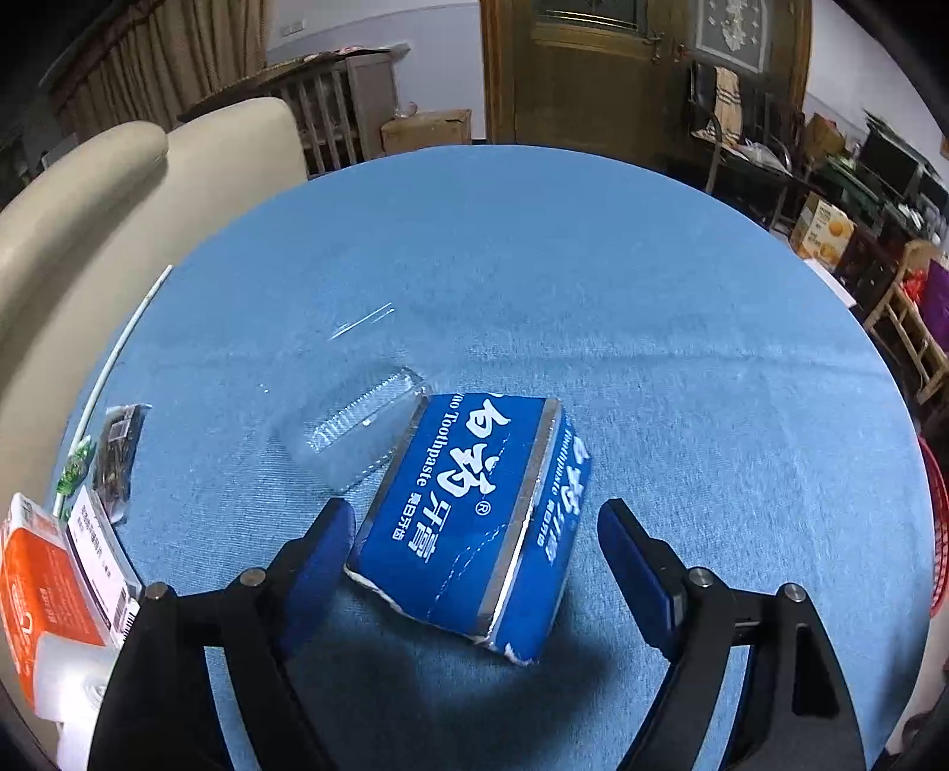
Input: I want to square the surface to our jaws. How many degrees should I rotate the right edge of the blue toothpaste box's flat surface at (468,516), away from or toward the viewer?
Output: turn it away from the viewer by 5°
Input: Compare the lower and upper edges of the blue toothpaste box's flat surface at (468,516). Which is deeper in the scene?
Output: the upper edge
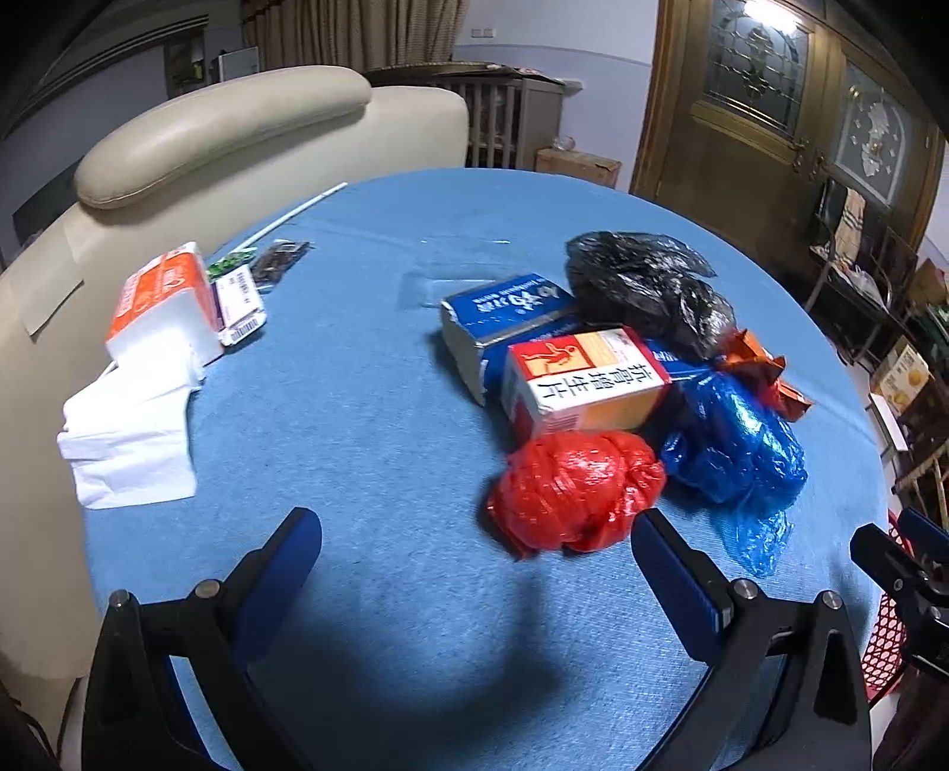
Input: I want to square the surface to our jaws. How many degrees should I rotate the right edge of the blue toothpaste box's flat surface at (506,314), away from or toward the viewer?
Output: turn it toward the viewer by 1°
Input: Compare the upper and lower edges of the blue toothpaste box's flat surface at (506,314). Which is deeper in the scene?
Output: the upper edge
